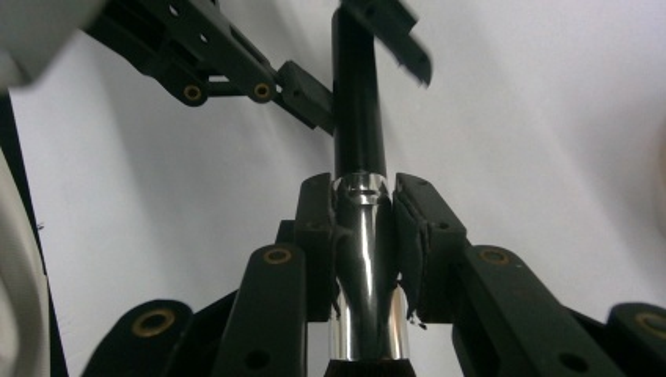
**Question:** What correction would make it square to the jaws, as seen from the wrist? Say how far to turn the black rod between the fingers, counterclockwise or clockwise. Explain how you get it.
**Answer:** Ends: upper [350, 7]; lower [361, 176]
Axis, lower to upper (right, down, forward): (-0.03, -0.96, 0.28)
Fingers: (-0.01, -0.30, 0.96)
Result: Turn it 3 degrees CW

